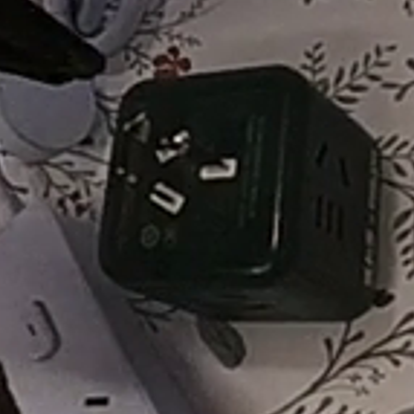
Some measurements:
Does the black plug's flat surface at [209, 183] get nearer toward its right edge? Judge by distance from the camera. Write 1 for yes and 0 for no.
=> 1
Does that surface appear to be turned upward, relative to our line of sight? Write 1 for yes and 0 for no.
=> 1
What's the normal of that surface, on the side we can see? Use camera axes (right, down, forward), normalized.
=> [-0.50, -0.26, -0.82]
